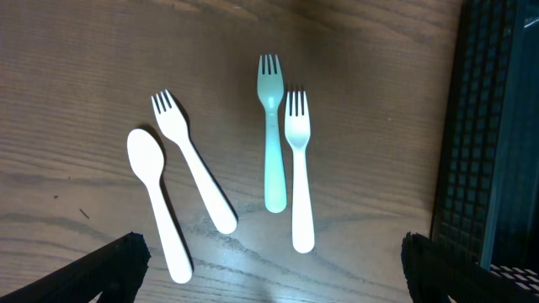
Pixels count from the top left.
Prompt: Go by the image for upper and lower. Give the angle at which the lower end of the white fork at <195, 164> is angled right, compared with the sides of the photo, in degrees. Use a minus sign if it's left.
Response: 29

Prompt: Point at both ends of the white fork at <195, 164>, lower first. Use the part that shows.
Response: <232, 232> and <156, 93>

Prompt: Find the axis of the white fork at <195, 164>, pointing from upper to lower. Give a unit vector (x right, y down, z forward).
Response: (0.47, 0.88, 0.03)

